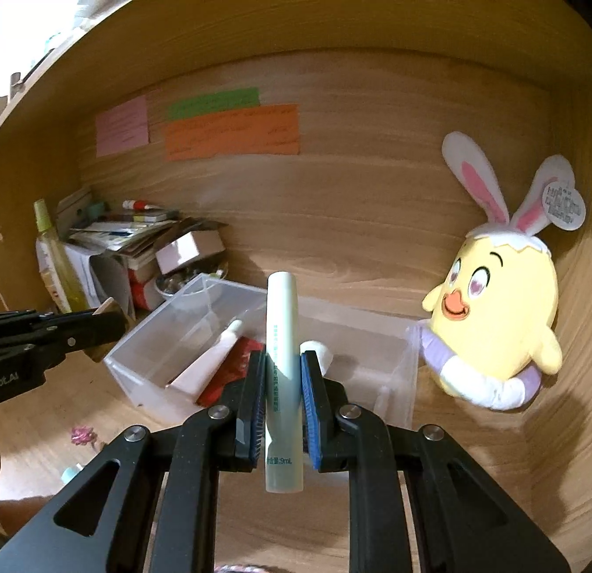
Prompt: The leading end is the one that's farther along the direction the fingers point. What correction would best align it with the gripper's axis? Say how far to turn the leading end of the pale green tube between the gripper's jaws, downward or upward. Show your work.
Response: Ends: upper <280, 272>; lower <286, 492>
Axis, lower to upper (right, down, forward): x=-0.05, y=-0.81, z=0.58
Fingers: x=-0.06, y=-0.23, z=0.97
Result: turn it 41° down

